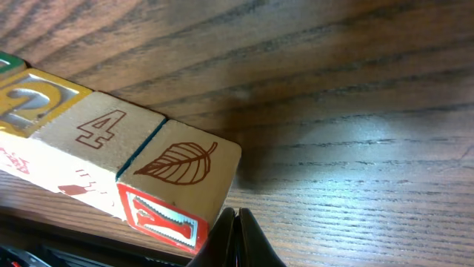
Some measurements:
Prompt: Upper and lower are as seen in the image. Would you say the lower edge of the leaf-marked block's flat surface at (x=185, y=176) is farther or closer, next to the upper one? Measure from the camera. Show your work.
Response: Normal (right, down, forward): (0.19, -0.67, -0.72)
Result: Closer.

